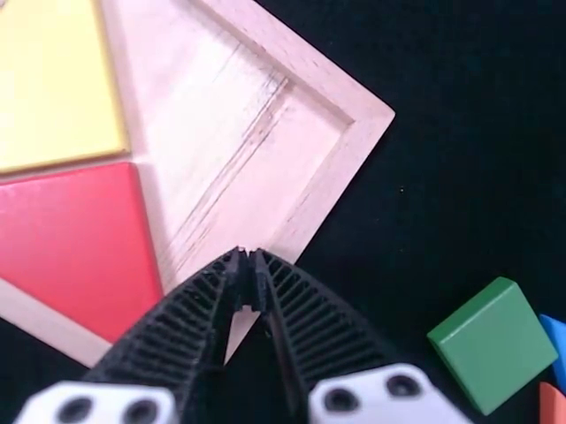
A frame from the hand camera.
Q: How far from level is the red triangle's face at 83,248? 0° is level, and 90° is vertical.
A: 3 degrees
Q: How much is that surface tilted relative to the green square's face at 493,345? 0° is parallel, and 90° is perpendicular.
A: 2 degrees
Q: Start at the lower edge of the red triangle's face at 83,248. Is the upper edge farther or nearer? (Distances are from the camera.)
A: nearer
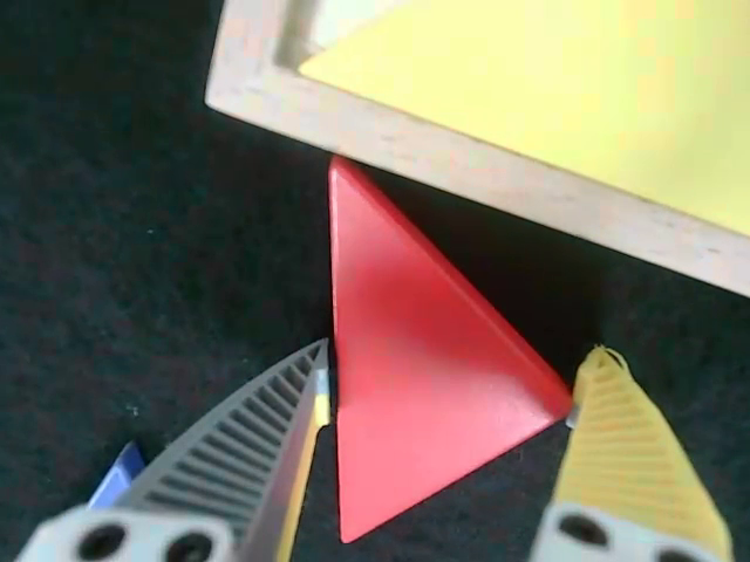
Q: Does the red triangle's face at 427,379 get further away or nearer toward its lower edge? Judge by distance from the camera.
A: further away
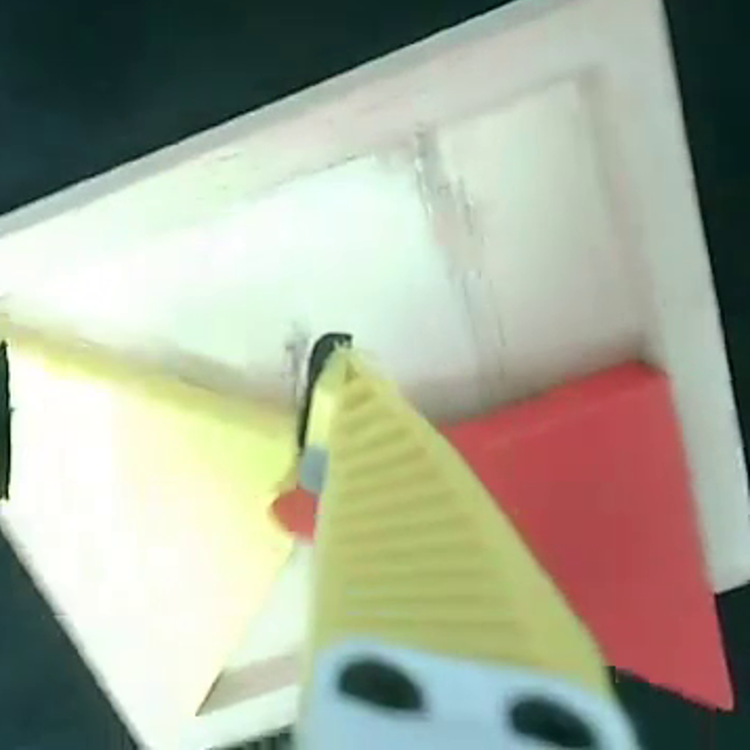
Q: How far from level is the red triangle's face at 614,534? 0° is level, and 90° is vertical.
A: 3 degrees
